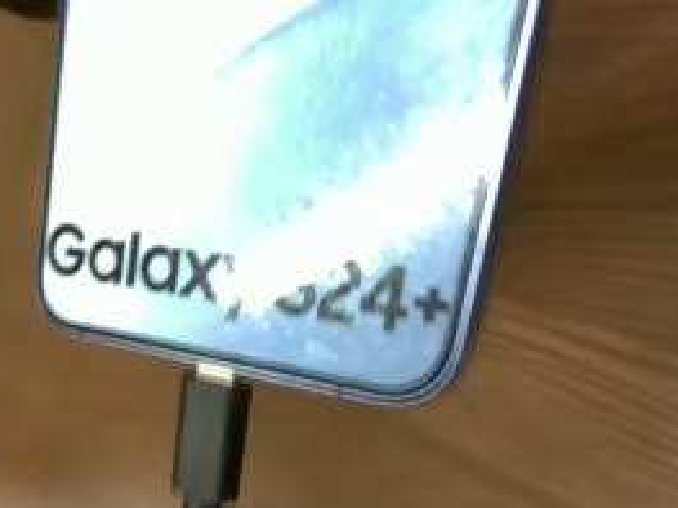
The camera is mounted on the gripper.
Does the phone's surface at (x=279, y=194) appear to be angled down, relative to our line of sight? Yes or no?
No.

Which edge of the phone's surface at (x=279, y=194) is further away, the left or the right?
The left edge.

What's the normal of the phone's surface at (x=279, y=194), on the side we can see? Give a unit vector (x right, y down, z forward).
[-0.33, -0.14, -0.93]

